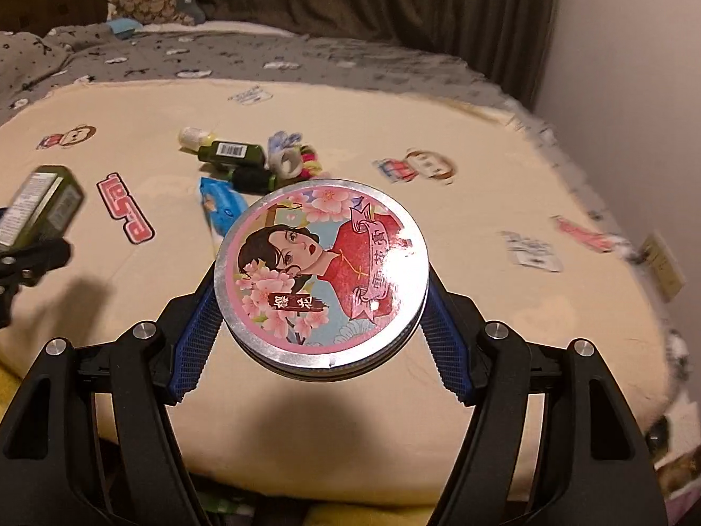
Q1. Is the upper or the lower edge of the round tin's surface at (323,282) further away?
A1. the upper edge

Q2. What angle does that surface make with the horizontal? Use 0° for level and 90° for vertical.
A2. 17 degrees

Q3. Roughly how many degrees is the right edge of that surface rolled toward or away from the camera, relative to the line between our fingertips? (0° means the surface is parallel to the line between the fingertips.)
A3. toward the camera by 6 degrees

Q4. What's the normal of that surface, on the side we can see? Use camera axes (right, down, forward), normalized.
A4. x=-0.01, y=-0.45, z=-0.89

